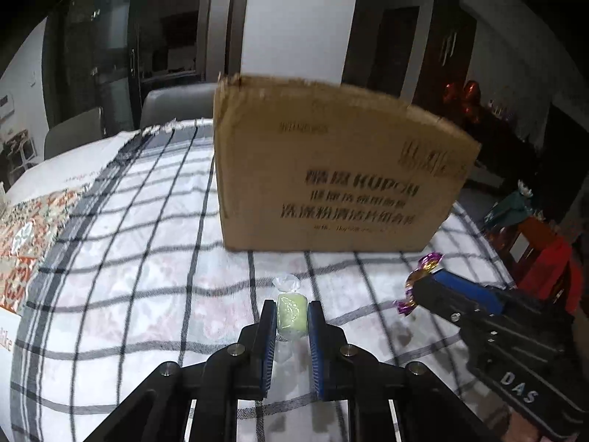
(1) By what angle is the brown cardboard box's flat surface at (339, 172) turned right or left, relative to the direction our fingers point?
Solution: 6° right
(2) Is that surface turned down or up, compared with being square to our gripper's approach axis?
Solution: down
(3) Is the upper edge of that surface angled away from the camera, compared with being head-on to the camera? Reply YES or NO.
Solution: NO
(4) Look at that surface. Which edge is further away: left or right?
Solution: right
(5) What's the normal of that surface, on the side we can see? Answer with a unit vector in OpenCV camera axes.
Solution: x=0.09, y=0.66, z=-0.74
